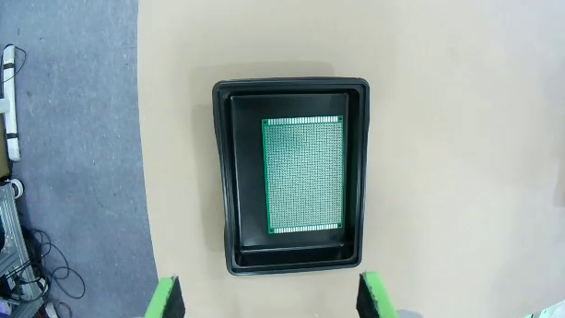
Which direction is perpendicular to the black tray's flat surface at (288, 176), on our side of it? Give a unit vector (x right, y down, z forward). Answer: x=0.09, y=0.23, z=-0.97
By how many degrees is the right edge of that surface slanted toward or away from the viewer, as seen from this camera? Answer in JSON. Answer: {"direction": "away", "degrees": 6}
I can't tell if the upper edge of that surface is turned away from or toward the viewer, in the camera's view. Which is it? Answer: Toward.
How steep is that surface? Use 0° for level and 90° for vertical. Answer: 1 deg.
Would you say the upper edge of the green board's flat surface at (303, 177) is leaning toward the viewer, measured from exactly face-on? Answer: Yep.
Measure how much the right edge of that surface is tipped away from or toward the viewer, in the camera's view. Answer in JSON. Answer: {"direction": "away", "degrees": 9}
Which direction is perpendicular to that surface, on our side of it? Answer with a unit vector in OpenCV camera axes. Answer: x=0.09, y=0.23, z=-0.97
